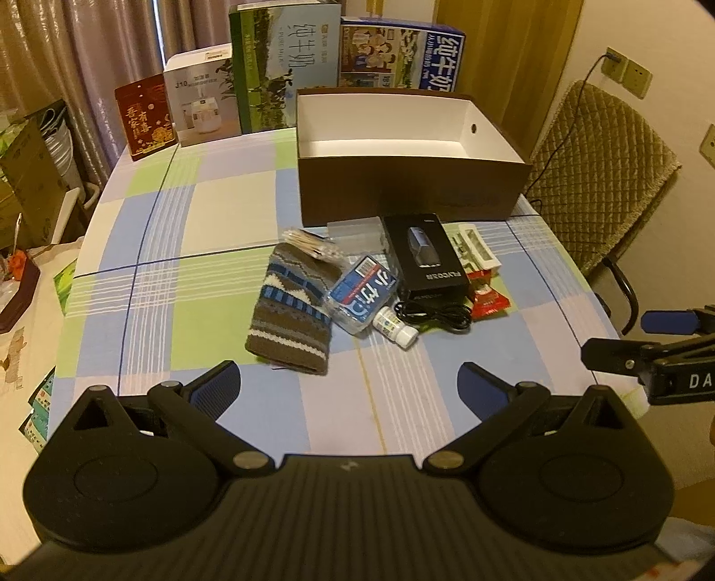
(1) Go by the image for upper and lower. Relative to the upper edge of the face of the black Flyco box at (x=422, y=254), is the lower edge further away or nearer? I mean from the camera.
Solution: nearer
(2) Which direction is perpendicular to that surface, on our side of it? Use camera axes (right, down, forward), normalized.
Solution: [0.05, -0.59, -0.81]
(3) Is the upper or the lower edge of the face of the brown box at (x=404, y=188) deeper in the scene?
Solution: the lower edge
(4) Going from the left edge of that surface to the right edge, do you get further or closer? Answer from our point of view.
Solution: further
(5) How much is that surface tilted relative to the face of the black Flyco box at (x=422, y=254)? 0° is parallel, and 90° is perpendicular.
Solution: 87°
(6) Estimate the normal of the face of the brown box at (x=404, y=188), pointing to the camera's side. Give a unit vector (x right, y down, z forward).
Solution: [0.14, 0.83, -0.54]
